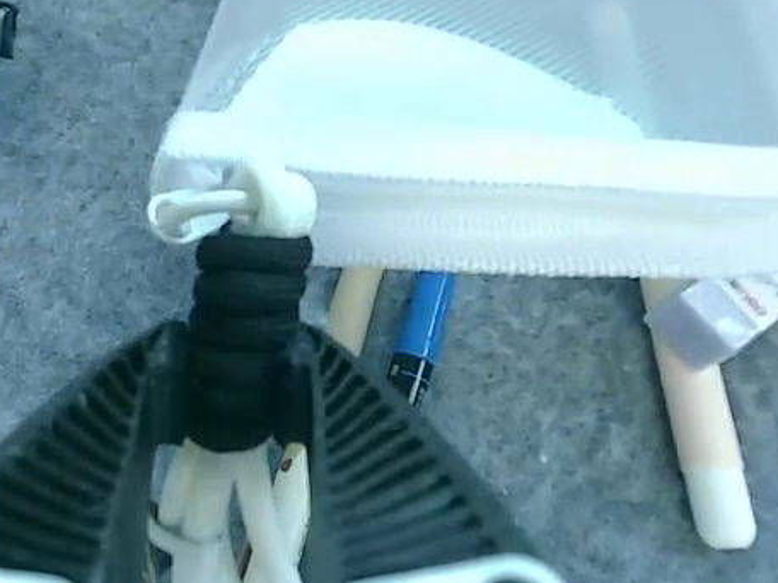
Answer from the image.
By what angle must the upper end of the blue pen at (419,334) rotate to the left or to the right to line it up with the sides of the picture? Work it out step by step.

Ends: upper (436,270); lower (401,400)
Result: turn it to the left by 15°

